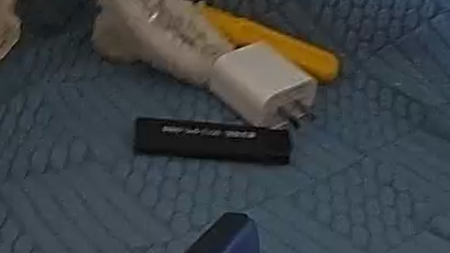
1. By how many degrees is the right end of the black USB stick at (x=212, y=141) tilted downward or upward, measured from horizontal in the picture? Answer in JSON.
{"direction": "down", "degrees": 5}
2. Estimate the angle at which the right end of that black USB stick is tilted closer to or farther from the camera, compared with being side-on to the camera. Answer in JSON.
{"direction": "farther", "degrees": 6}
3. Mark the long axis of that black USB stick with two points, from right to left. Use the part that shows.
(x=291, y=147) and (x=134, y=133)
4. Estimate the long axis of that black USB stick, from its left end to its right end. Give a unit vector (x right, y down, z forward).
x=0.99, y=0.08, z=0.12
